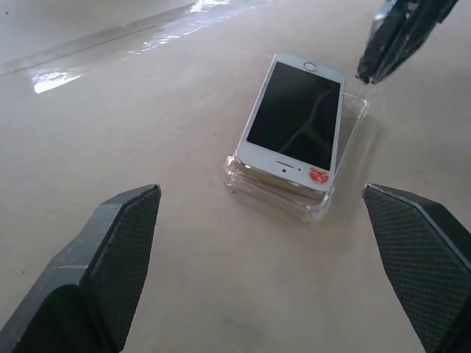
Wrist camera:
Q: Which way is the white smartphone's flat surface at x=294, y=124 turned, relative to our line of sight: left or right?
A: right
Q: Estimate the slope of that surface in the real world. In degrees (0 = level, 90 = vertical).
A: 9 degrees
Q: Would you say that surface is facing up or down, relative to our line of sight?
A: up
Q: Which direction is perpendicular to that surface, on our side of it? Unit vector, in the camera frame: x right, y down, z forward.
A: x=0.10, y=-0.54, z=-0.84
